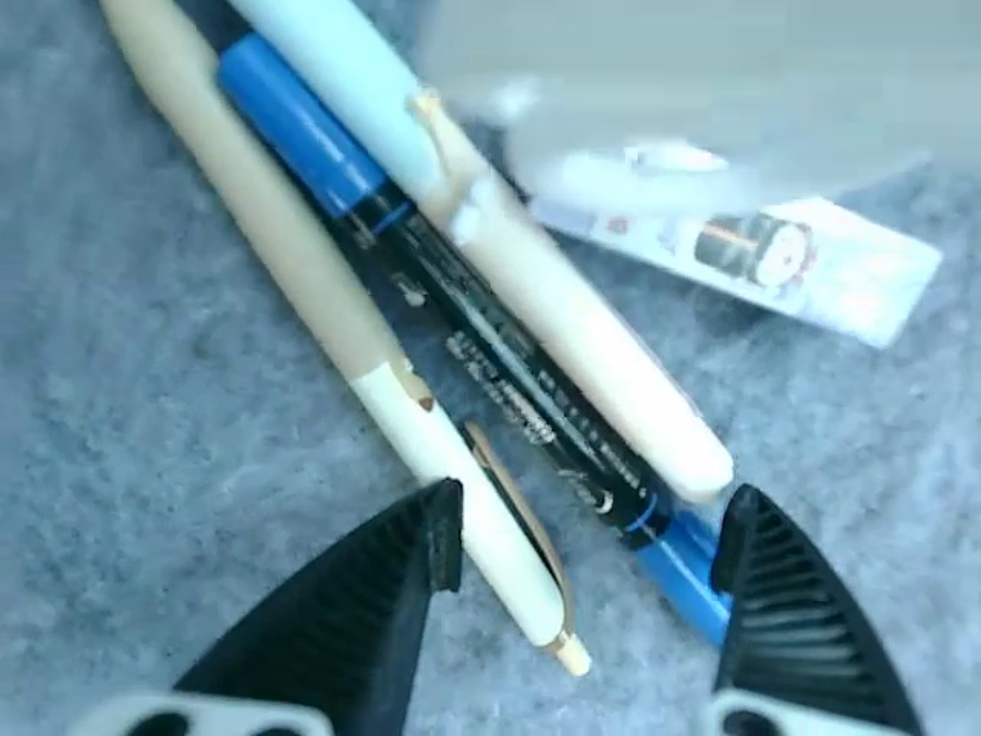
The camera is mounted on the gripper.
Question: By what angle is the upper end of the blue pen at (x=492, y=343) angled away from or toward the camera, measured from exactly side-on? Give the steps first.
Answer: Ends: upper (x=228, y=49); lower (x=744, y=623)
Axis, lower to upper (right, down, forward): x=-0.65, y=-0.71, z=-0.28
Result: toward by 20 degrees

